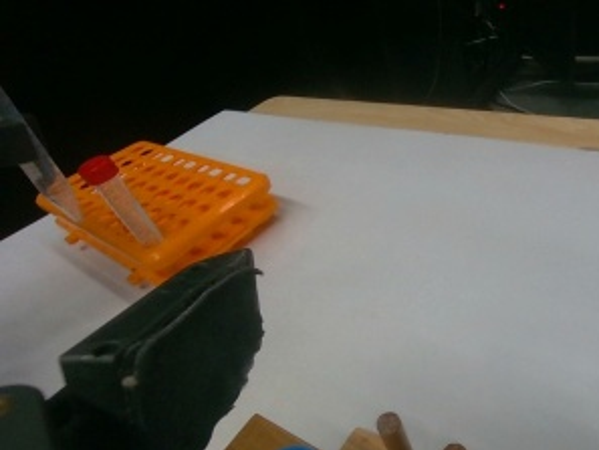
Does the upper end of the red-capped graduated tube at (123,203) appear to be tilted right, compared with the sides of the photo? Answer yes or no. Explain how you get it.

Ends: upper (89,159); lower (155,244)
Result: No.

